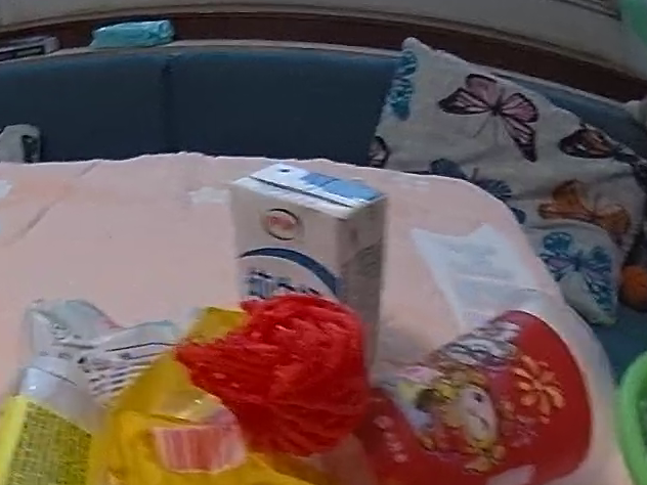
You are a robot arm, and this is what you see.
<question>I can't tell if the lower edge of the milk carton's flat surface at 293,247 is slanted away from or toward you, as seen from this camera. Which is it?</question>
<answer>Away from me.</answer>
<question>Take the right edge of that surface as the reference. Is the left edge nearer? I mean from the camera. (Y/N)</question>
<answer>N</answer>
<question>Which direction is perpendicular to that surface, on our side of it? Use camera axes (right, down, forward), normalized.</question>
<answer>x=-0.56, y=0.34, z=-0.76</answer>
